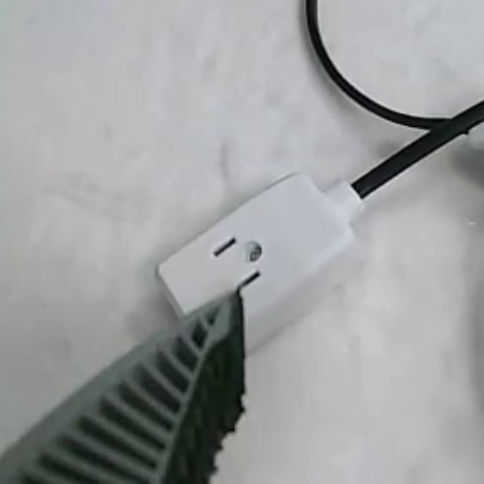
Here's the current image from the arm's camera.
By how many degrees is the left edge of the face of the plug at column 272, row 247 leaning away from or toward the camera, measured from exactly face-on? Away from the camera by 10°.
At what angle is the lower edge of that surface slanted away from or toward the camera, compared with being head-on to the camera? Toward the camera by 21°.
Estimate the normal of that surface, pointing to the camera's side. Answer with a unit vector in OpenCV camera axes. [-0.20, -0.36, -0.91]
